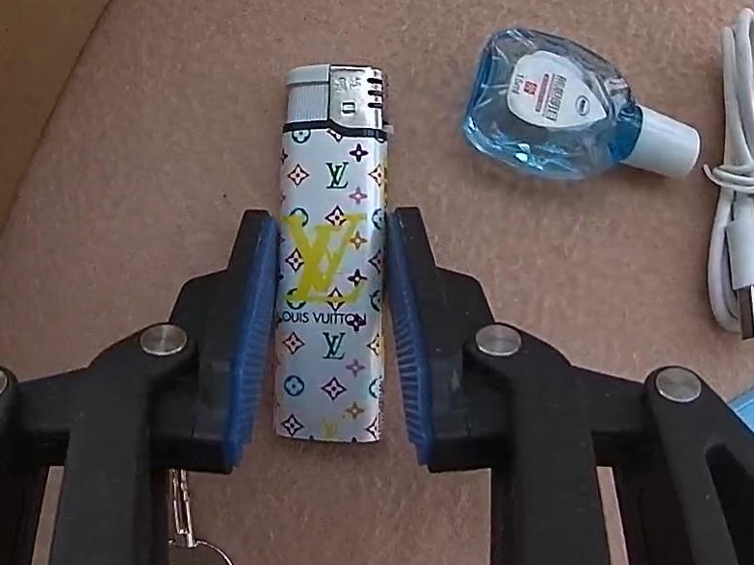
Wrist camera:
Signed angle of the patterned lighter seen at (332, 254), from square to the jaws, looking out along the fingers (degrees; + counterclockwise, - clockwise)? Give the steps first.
Ends: upper (334, 64); lower (330, 442)
Axis, lower to upper (right, down, forward): (0.00, -1.00, -0.03)
Fingers: (-0.07, -0.57, 0.82)
Result: -1
